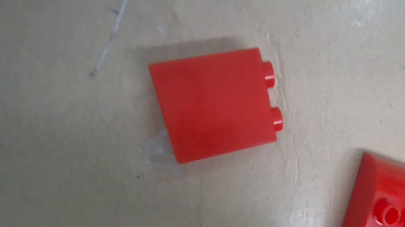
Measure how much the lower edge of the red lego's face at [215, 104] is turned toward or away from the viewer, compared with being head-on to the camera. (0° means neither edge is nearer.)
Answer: Toward by 7°.
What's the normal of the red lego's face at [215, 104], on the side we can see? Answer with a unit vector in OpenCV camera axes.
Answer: [-0.03, -0.09, -1.00]
